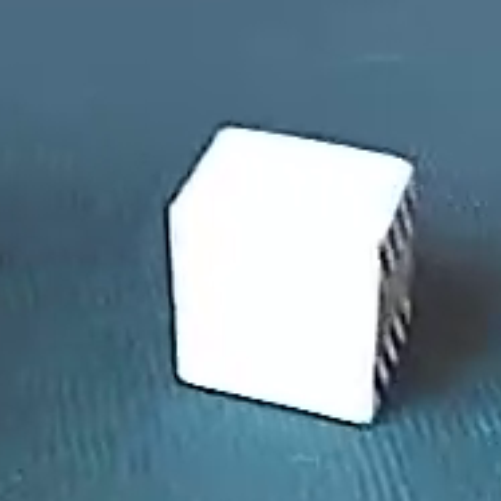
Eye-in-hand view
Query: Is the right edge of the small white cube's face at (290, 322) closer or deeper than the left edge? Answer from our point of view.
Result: closer
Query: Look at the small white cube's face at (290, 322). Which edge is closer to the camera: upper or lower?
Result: upper
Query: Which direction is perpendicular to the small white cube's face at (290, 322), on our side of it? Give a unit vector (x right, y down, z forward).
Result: (-0.27, 0.42, -0.87)
